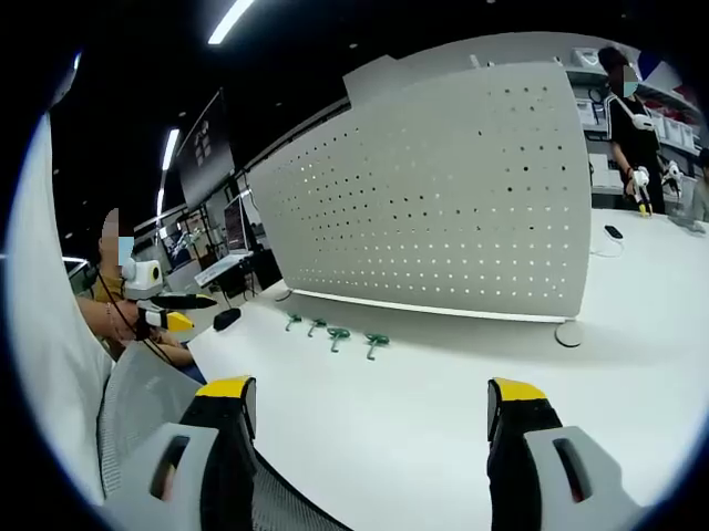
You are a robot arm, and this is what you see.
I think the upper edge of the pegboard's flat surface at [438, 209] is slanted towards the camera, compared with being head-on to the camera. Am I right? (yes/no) yes
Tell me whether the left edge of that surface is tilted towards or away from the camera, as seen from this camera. away from the camera
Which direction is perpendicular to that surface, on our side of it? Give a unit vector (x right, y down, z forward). [-0.59, 0.43, -0.68]
